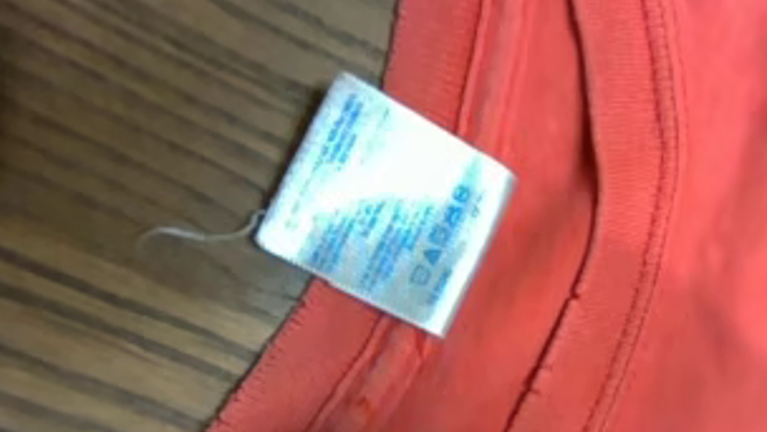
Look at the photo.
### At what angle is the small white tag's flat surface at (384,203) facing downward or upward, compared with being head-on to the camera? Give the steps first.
Normal (right, down, forward): (0.10, -0.04, -0.99)
Result: 3 degrees up

